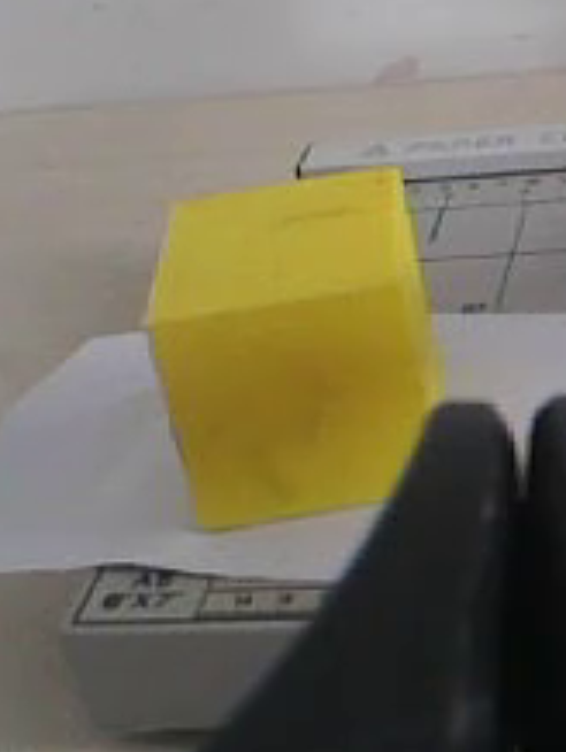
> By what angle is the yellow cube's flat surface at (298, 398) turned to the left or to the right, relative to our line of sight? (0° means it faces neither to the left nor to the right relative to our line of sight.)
Left by 2 degrees.
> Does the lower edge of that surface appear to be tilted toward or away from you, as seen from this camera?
Away.
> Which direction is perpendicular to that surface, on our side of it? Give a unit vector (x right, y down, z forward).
[-0.03, 0.58, -0.82]
